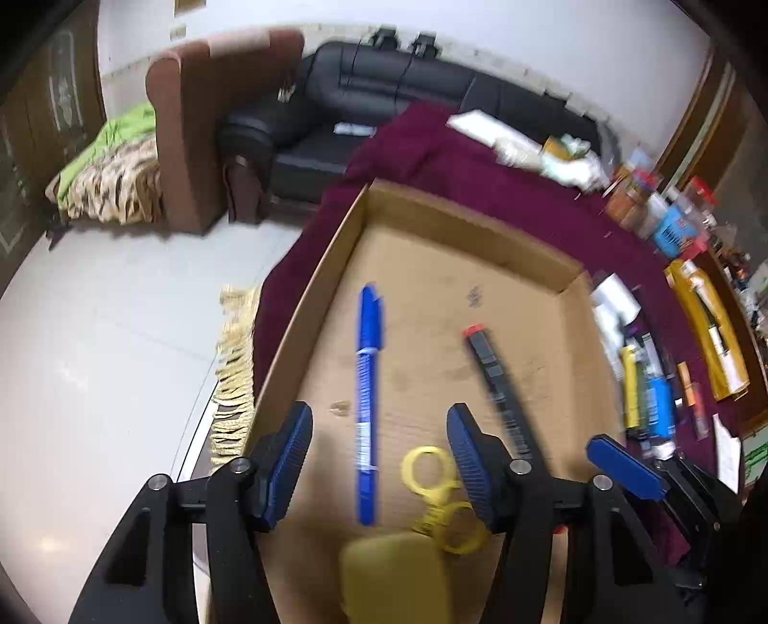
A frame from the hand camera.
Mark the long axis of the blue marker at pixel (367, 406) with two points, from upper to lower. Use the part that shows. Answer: (371, 285) and (365, 525)
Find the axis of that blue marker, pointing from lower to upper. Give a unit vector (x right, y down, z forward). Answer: (0.00, -0.82, 0.57)
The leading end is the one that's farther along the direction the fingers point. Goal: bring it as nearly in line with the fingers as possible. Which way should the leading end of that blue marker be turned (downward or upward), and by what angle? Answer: Turn it downward by 44°.
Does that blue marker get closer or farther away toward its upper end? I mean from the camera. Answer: Farther away.
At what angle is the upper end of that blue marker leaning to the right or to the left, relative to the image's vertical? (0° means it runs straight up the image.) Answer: To the right by 1°.
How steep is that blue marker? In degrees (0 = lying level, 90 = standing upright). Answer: 2°.
